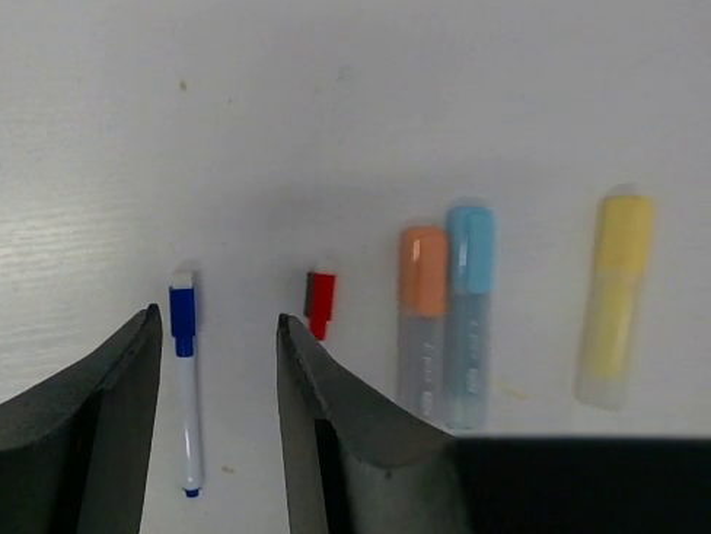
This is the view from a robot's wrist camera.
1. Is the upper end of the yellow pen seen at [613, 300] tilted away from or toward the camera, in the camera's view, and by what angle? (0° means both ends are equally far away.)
0 degrees.
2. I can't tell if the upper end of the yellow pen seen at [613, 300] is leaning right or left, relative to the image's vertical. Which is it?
Right.
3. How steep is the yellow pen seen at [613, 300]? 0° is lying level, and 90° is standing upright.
1 degree.
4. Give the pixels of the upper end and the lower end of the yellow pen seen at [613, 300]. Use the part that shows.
[630, 193] and [596, 406]
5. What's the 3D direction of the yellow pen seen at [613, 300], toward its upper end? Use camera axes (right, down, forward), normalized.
x=0.15, y=-0.99, z=-0.02
